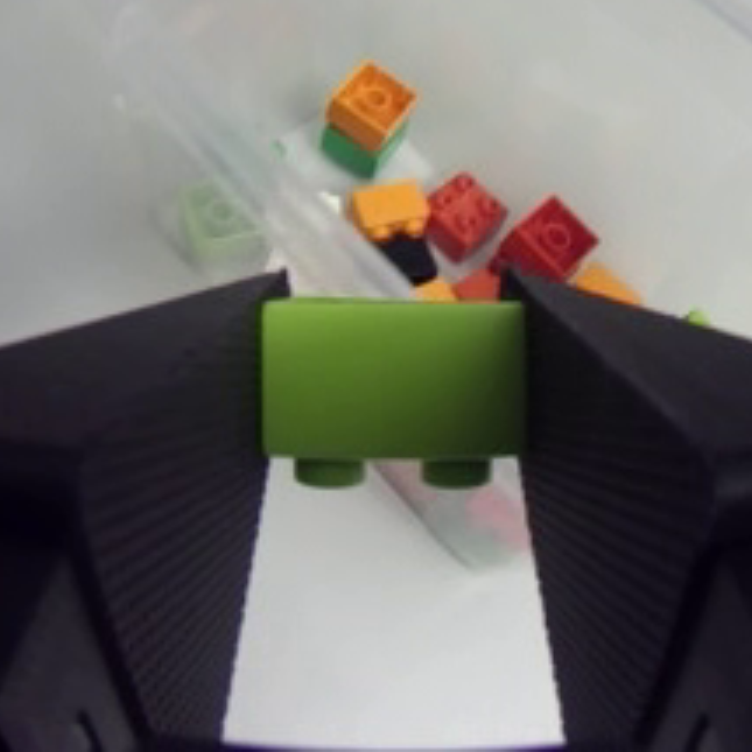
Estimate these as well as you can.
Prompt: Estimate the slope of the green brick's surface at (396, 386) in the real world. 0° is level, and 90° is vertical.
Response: 32 degrees.

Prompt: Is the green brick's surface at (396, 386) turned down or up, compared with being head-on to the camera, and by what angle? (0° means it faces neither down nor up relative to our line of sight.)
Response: Down by 10 degrees.

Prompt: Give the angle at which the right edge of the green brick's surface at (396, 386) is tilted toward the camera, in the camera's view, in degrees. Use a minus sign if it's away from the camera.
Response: 0

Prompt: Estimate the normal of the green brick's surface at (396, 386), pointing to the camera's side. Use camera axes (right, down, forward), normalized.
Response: (-0.03, 0.17, -0.99)

